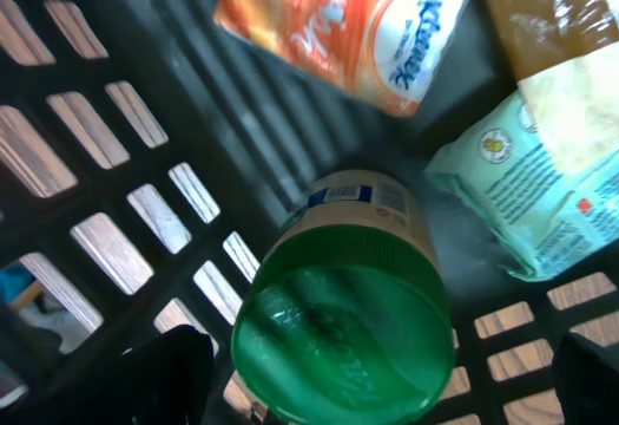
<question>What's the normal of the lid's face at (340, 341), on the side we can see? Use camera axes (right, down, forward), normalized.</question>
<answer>x=-0.18, y=0.28, z=-0.94</answer>
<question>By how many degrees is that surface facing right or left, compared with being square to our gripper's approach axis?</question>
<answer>0°.</answer>
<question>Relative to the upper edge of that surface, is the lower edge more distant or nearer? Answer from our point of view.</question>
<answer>More distant.</answer>
